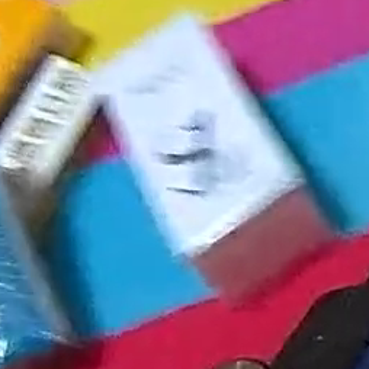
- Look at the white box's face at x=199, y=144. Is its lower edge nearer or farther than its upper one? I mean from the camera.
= Nearer
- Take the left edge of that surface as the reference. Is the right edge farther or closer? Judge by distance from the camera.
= Closer
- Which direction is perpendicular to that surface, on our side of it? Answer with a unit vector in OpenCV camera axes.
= [-0.43, -0.49, -0.76]
